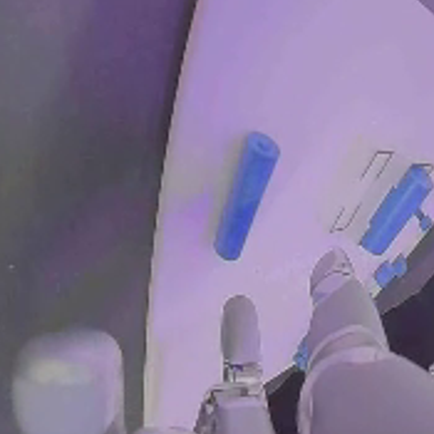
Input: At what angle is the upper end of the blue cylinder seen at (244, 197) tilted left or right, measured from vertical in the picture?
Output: 20° right
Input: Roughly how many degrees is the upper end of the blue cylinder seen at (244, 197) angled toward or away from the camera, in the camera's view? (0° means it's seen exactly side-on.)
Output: 35° toward the camera
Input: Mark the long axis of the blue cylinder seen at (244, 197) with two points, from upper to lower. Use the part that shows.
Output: (268, 135) and (223, 258)
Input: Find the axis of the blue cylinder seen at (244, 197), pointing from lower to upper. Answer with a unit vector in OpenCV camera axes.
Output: (0.27, -0.74, -0.61)
